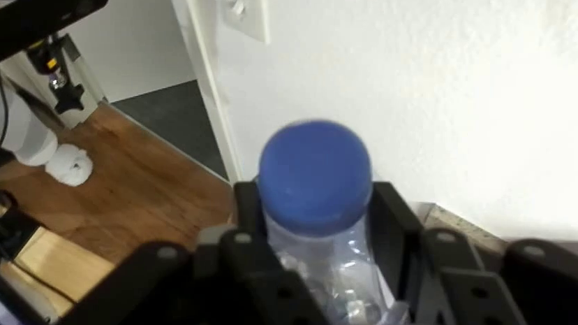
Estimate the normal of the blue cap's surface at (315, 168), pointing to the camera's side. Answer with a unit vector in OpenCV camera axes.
x=0.02, y=-0.49, z=-0.87
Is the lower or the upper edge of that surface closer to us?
the lower edge
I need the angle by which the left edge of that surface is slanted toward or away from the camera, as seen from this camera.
toward the camera by 4°
